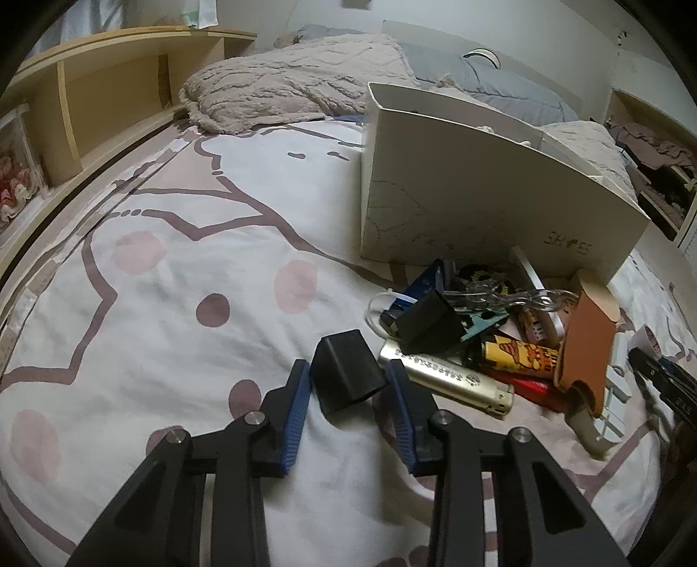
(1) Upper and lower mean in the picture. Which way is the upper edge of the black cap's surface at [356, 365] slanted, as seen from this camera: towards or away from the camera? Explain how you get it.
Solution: Normal (right, down, forward): (0.23, -0.70, -0.67)
Result: away from the camera
